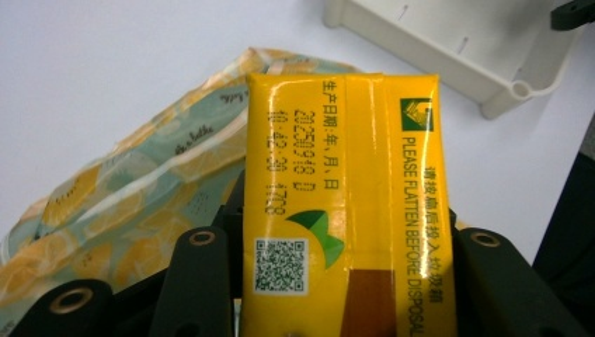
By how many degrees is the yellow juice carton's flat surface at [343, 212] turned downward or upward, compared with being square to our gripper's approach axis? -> Up by 26 degrees.
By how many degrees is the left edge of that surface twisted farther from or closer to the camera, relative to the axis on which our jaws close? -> Closer by 1 degree.
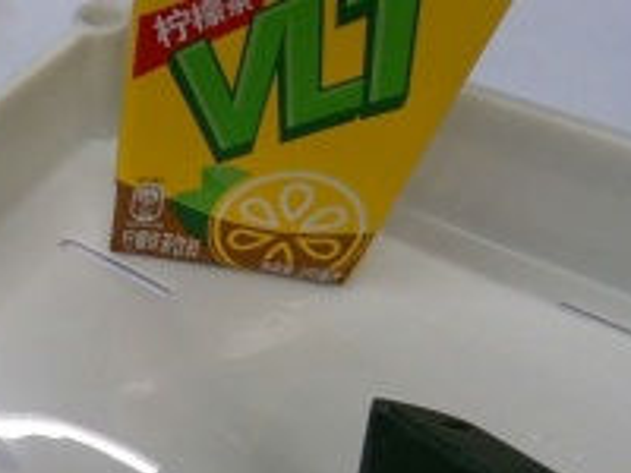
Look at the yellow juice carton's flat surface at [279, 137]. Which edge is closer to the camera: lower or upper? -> Upper.
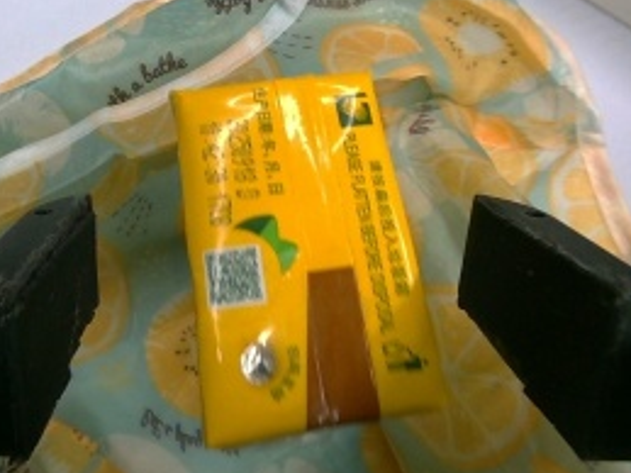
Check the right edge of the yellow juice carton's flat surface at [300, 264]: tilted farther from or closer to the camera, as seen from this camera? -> Farther.
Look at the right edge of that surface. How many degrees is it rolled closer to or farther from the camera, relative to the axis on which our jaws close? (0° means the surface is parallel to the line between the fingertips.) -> Farther by 1 degree.
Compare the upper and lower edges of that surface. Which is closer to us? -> Lower.
